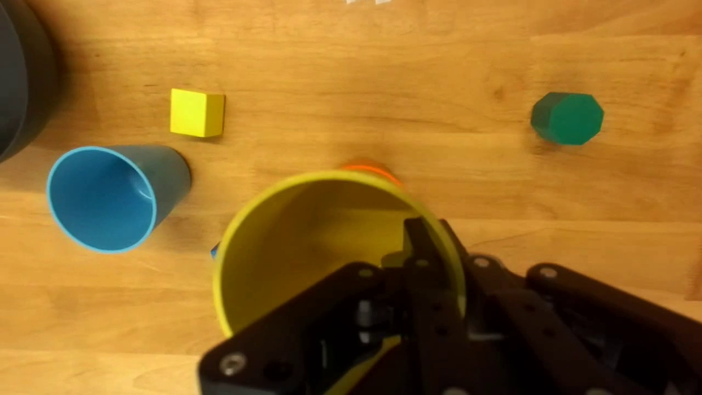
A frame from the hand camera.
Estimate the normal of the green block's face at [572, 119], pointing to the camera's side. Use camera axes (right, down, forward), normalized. (-0.09, 0.29, -0.95)
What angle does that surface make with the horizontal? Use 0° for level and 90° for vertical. 2 degrees
